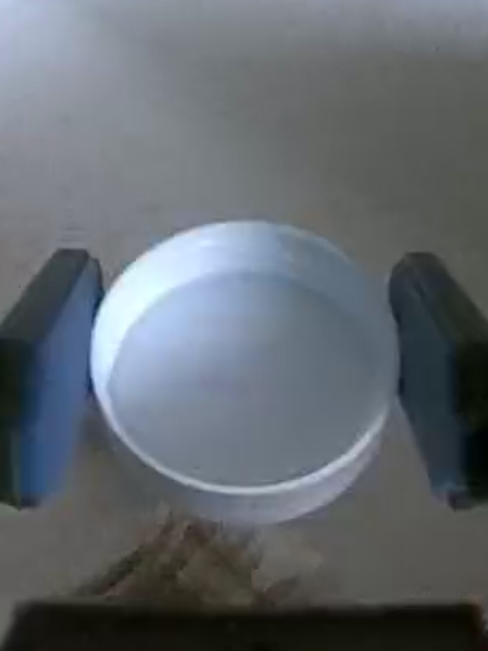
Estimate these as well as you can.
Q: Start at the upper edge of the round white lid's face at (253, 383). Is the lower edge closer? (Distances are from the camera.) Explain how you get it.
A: Normal (right, down, forward): x=-0.04, y=-0.43, z=-0.90
Result: Yes
